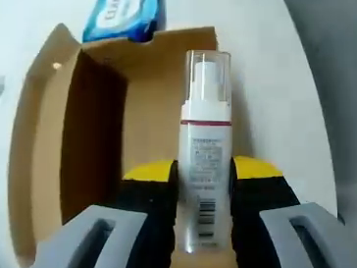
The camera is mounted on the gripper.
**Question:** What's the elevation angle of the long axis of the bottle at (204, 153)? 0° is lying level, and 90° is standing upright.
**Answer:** 6 degrees

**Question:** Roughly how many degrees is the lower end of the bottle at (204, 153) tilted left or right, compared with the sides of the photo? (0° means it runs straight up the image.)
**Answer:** Left by 2 degrees

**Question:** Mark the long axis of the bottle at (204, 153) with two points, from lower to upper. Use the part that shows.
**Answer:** (201, 253) and (207, 50)

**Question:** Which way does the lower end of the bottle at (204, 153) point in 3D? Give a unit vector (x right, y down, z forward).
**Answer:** [-0.06, 0.99, -0.10]

